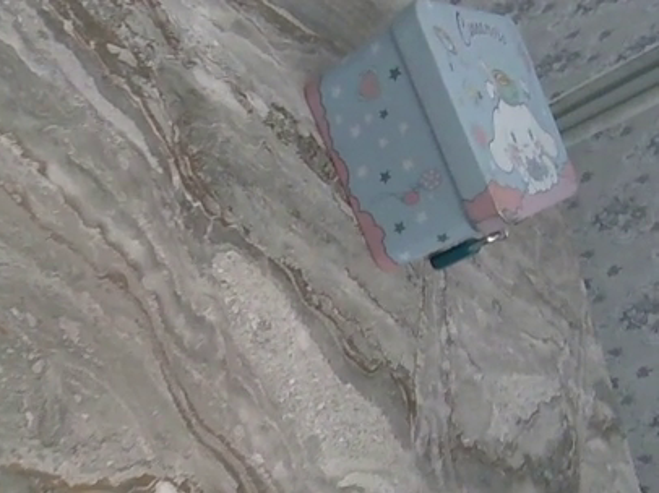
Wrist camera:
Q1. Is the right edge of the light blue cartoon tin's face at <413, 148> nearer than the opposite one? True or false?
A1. True.

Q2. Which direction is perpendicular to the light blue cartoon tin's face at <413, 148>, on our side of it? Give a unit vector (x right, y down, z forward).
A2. (-0.52, 0.17, -0.83)

